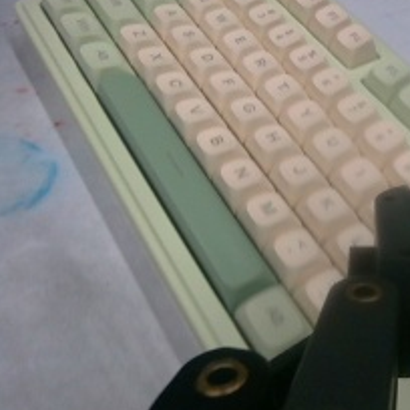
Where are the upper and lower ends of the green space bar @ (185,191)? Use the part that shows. (109,69) and (252,297)
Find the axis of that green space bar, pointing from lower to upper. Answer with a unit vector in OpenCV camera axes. (-0.42, -0.70, 0.57)
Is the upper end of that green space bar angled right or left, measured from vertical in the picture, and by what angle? left by 32 degrees
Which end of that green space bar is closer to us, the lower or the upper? the lower end
